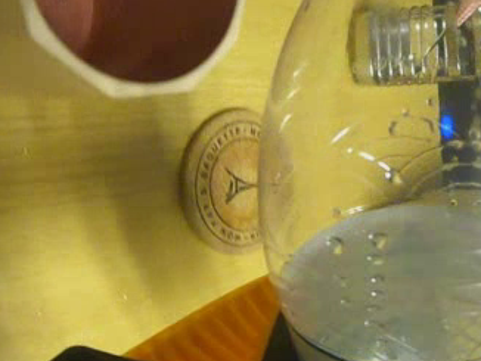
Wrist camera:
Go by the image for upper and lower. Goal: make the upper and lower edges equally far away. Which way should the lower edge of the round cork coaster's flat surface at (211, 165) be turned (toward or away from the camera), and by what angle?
Turn it 8° away from the camera.
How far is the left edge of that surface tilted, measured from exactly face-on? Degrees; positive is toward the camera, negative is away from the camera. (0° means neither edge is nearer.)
42
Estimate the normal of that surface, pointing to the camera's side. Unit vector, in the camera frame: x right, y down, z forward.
[0.70, -0.09, -0.70]
